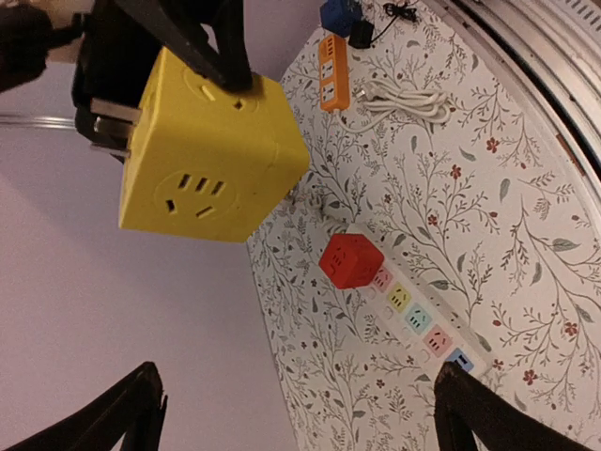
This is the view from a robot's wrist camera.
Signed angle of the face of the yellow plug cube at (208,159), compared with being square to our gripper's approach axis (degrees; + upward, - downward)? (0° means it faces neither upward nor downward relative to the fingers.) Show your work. Normal (right, down, forward): [0.25, 0.81, -0.53]
Fingers: [0.00, -0.43, 0.90]
Result: -31
